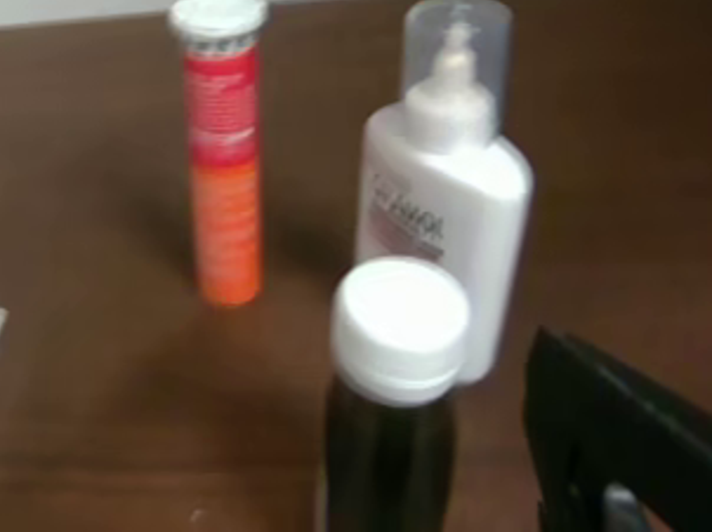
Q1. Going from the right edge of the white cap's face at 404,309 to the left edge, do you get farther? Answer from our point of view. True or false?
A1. False.

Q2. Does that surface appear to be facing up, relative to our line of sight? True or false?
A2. True.

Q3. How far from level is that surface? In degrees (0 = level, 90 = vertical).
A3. 4 degrees.

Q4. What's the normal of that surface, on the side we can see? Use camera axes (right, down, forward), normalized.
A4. x=0.08, y=-0.70, z=-0.71

